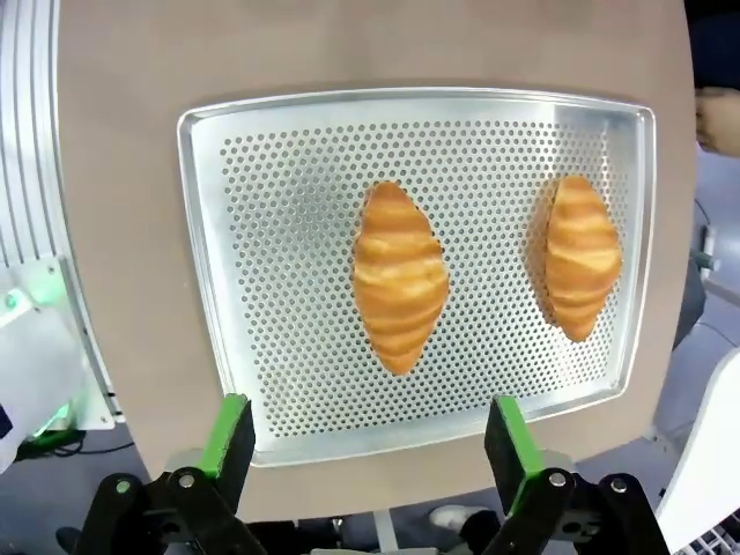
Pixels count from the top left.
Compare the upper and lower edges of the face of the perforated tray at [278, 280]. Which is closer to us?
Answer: upper
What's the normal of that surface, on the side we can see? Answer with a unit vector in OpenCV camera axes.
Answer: [0.14, 0.29, -0.95]
